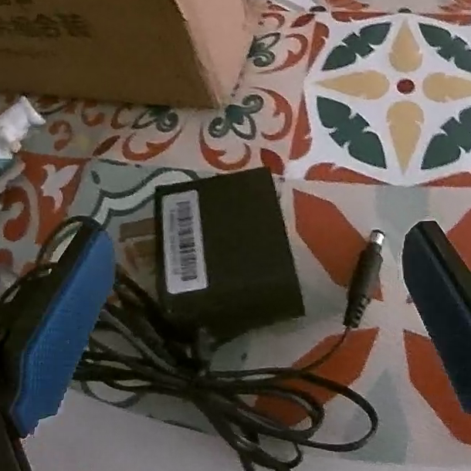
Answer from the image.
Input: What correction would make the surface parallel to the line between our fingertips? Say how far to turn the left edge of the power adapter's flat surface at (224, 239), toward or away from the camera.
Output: turn it 8° toward the camera
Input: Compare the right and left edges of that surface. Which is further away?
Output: left
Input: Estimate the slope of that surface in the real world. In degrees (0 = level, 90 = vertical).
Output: 8°
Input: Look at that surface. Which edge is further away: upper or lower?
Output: upper
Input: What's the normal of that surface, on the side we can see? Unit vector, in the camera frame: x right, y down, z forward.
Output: [-0.17, -0.53, -0.83]
